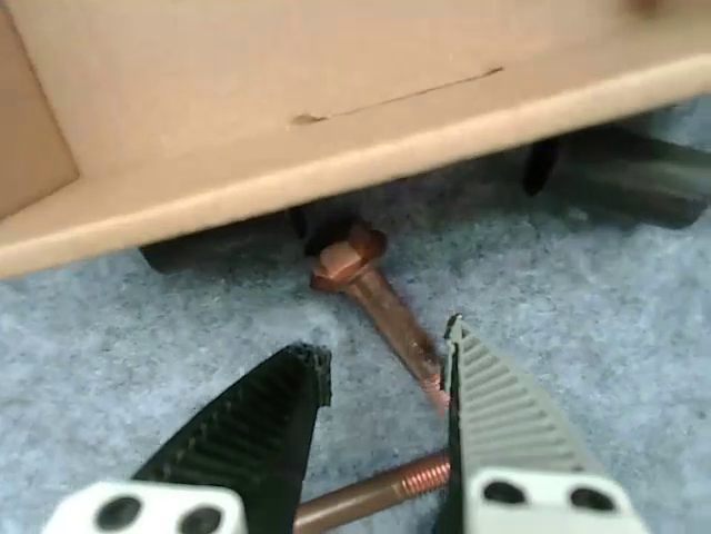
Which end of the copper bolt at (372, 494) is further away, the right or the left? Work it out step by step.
Ends: left (291, 522); right (451, 466)
Axis, right to left (right, down, forward): [-0.92, 0.37, 0.11]
Result: Left

